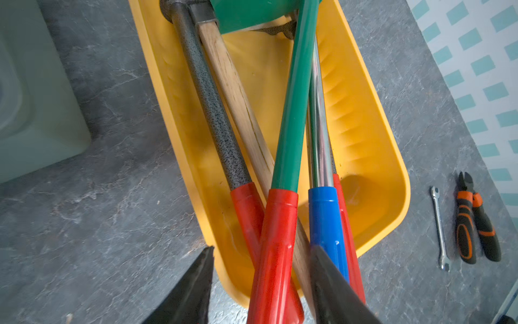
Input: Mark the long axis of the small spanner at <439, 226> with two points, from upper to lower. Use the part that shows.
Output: <433, 185> and <446, 271>
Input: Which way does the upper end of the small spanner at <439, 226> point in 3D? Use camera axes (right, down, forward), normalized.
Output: [0.02, -0.99, 0.17]
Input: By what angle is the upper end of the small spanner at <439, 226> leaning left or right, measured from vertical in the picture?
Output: 8 degrees left
